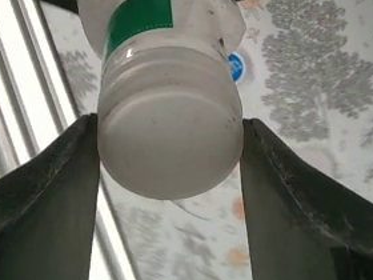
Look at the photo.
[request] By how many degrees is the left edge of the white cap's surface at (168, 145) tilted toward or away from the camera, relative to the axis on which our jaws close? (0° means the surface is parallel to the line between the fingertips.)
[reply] toward by 2°
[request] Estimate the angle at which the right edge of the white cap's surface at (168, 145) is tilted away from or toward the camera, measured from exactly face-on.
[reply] away by 2°
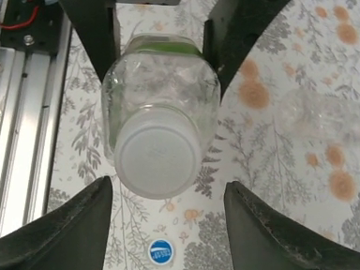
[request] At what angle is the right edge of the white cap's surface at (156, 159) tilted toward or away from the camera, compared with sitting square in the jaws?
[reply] away by 4°
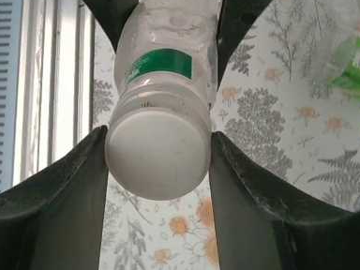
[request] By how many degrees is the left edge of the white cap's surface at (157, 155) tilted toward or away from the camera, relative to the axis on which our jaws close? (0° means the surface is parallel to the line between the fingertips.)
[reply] away by 3°
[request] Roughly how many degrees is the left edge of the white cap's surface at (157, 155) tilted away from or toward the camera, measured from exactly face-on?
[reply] away by 5°
